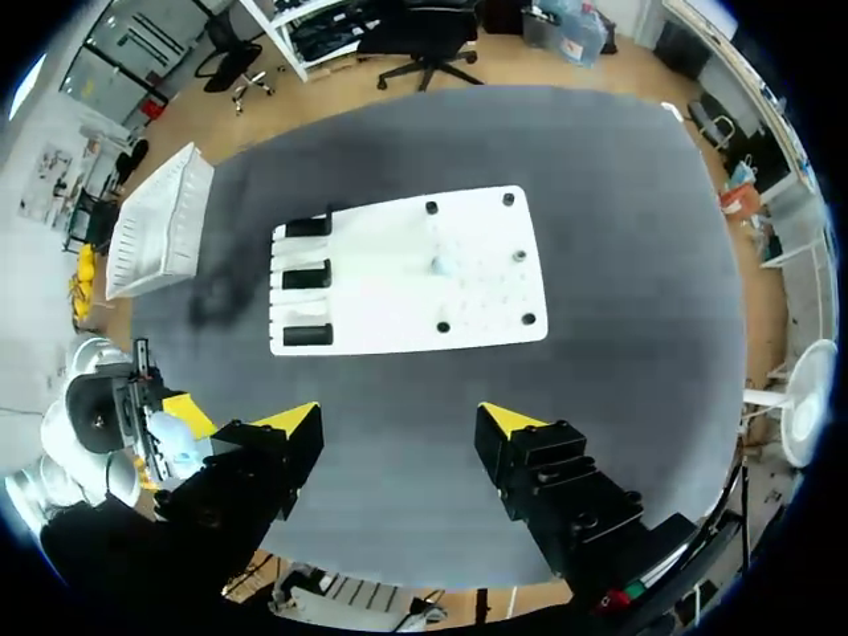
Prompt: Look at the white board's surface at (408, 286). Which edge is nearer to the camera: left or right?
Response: Right.

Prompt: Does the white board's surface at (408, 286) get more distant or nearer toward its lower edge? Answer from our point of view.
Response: Nearer.

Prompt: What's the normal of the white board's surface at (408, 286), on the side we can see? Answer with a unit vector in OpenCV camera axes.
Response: x=-0.15, y=-0.08, z=-0.99

